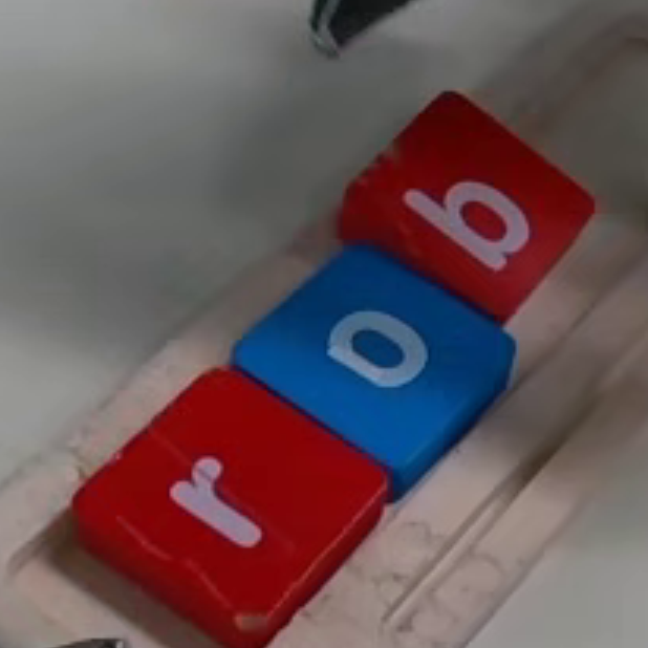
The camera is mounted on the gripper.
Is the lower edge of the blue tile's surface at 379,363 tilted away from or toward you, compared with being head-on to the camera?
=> Toward
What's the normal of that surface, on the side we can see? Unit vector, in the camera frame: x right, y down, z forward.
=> x=0.08, y=-0.64, z=-0.76
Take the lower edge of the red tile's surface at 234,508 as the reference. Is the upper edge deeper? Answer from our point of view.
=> Yep
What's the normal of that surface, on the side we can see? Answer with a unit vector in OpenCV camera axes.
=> x=0.08, y=-0.64, z=-0.76
